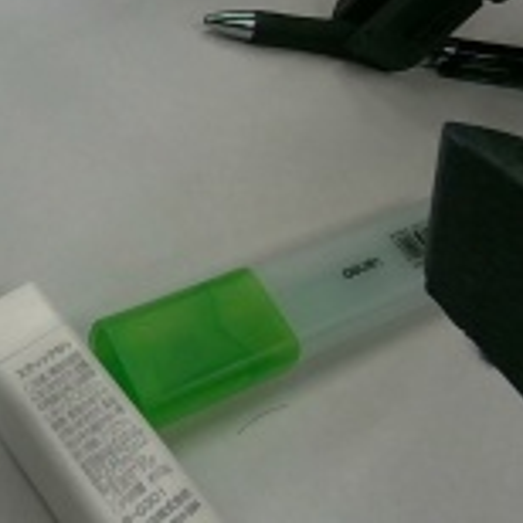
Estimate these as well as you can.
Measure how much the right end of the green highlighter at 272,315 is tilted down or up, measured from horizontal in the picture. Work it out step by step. Ends: right 445,240; left 106,386
Result: 23 degrees up
